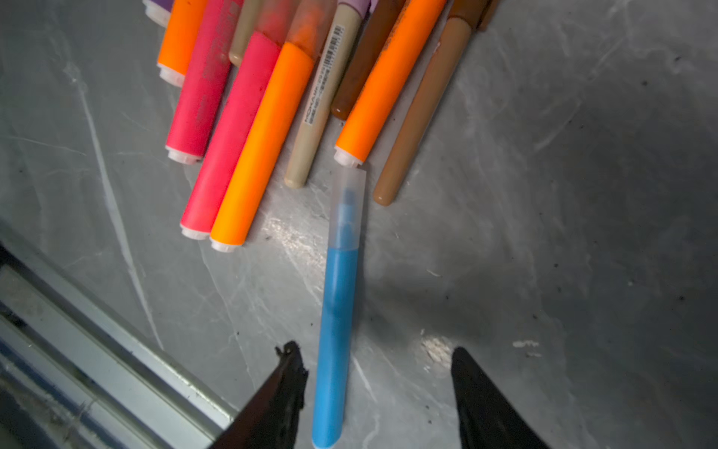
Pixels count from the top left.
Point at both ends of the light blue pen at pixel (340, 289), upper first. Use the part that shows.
(351, 167) and (325, 448)
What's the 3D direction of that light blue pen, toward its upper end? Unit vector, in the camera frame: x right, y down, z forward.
(0.10, -0.99, -0.11)
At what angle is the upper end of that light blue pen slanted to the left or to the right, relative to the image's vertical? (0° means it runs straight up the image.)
5° right
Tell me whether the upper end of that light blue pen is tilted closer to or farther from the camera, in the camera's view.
Closer
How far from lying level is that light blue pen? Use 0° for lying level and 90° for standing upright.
0°
